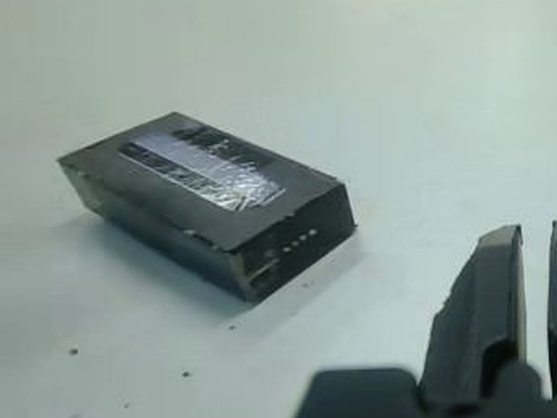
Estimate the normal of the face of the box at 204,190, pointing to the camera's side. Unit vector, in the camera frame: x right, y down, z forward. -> (-0.26, -0.80, -0.55)
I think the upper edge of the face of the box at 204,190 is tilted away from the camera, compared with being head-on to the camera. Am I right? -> Yes
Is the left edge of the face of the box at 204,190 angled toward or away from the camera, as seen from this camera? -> Away
